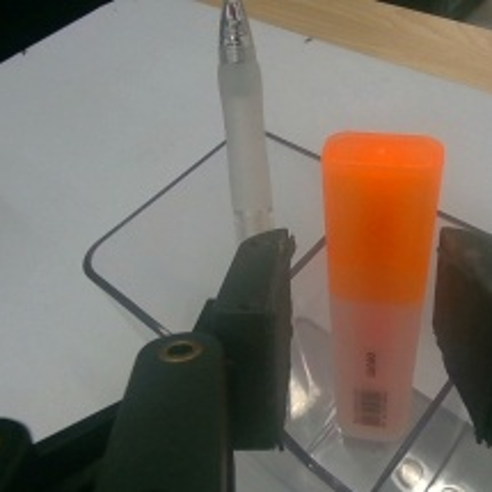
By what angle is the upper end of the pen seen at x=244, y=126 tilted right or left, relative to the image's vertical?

5 degrees left

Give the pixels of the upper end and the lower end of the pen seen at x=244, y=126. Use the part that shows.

x=233, y=0 and x=255, y=238

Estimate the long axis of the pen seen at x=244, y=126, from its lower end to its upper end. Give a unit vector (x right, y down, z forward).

[-0.09, -0.93, -0.35]

